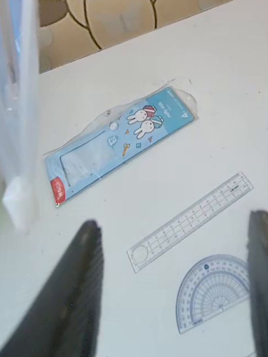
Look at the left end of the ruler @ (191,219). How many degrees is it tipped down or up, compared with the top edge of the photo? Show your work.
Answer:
Ends: left (130,262); right (247,178)
Result: 36 deg down
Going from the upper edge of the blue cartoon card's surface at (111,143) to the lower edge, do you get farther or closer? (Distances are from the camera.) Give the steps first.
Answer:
Normal (right, down, forward): x=-0.29, y=-0.56, z=-0.77
Result: closer
